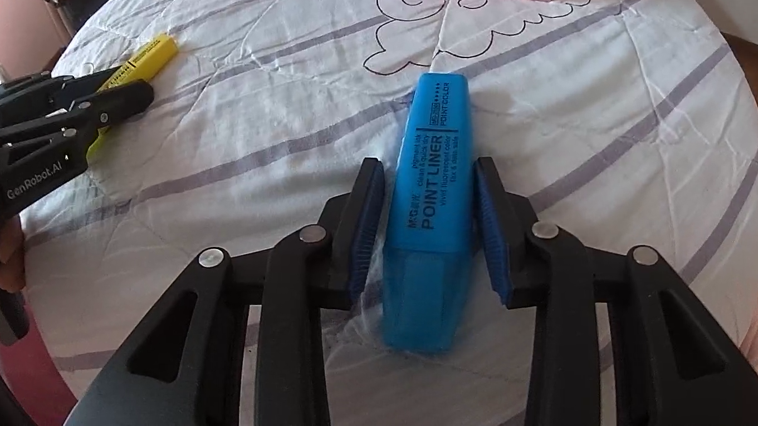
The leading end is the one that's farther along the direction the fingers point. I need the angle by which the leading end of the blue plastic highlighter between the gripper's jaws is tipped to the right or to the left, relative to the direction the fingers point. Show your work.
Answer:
Ends: upper (444,72); lower (420,354)
Axis, lower to upper (right, down, forward): x=0.16, y=-0.93, z=0.34
Fingers: x=0.12, y=-0.59, z=0.80
Result: Right by 6°
